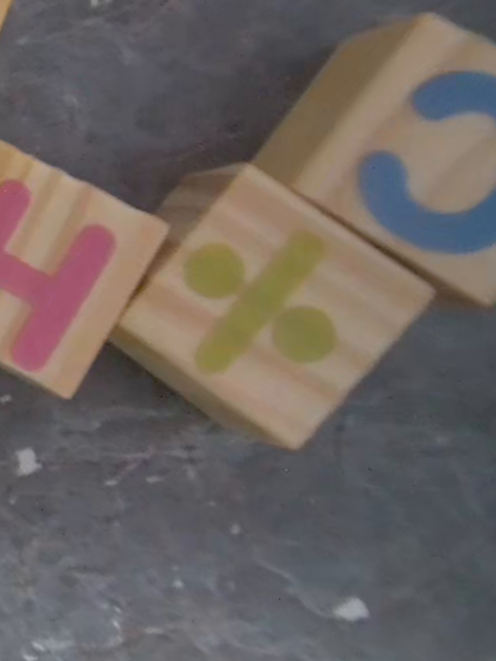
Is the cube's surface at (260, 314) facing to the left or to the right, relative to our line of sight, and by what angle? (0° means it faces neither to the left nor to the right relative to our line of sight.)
36° right
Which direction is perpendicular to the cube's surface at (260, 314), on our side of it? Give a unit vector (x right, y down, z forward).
x=0.57, y=0.07, z=-0.82
